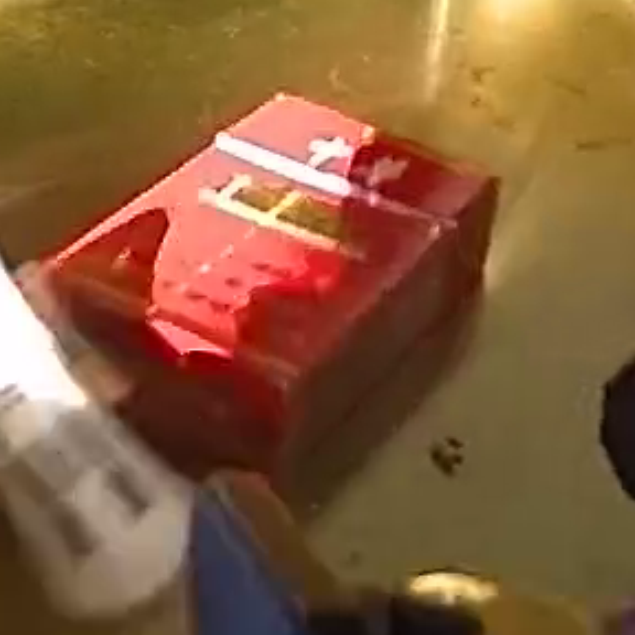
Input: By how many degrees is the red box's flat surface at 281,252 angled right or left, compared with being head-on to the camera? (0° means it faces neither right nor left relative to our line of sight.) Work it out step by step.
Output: Normal (right, down, forward): x=0.05, y=-0.78, z=-0.62
Result: 3° right
